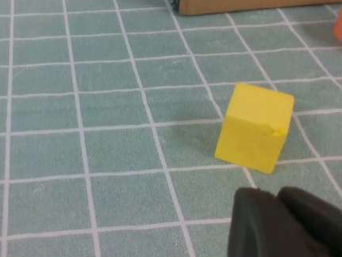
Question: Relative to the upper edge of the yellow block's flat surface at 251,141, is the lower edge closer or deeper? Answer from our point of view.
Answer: deeper

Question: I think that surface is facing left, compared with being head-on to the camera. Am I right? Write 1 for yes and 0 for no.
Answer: 1

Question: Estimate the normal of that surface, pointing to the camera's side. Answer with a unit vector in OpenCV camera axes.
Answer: [-0.28, 0.58, -0.76]

